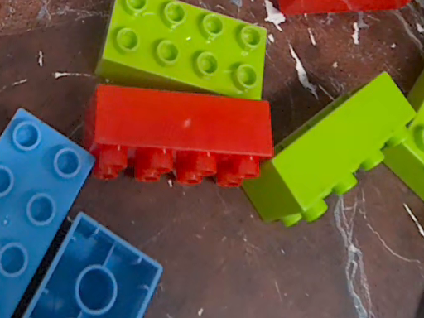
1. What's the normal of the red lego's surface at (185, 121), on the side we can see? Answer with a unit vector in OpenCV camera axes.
[0.35, -0.21, -0.91]
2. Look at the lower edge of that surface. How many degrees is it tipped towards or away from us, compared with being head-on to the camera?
16° towards.
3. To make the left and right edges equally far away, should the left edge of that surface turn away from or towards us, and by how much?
Turn it 19° away from us.
